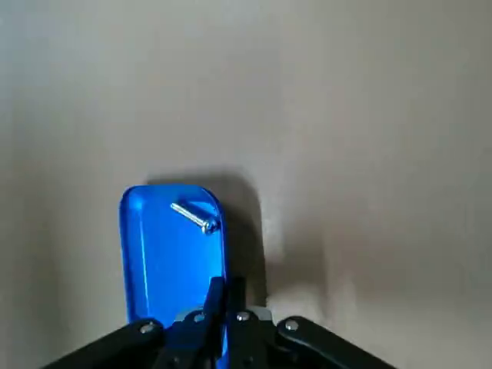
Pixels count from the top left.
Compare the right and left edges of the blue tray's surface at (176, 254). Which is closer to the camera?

Right.

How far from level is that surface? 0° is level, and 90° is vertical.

3 deg.

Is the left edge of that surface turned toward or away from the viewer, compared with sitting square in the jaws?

Away.

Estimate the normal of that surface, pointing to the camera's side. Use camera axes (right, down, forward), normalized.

x=-0.44, y=0.06, z=-0.90

